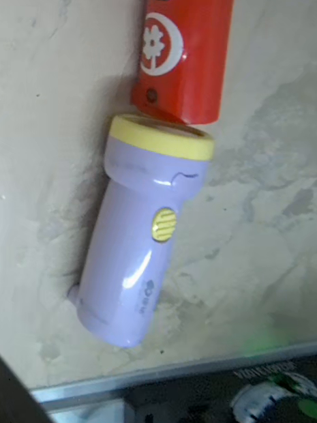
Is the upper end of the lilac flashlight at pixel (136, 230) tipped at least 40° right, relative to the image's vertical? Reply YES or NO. NO
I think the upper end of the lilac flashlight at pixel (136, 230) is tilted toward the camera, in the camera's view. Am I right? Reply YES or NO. YES
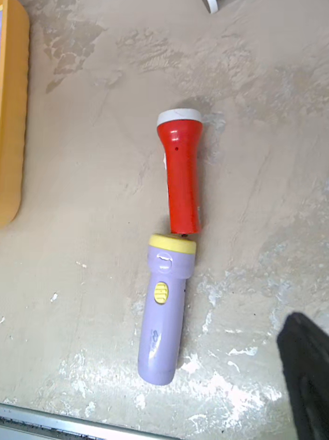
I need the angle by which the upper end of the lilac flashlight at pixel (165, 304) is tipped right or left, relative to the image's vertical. 8° right
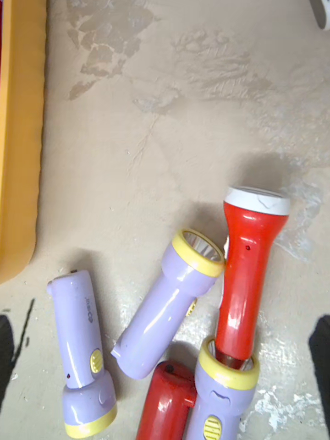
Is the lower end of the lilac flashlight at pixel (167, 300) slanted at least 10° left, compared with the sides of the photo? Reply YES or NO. YES
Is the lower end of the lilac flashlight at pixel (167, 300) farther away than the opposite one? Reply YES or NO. YES
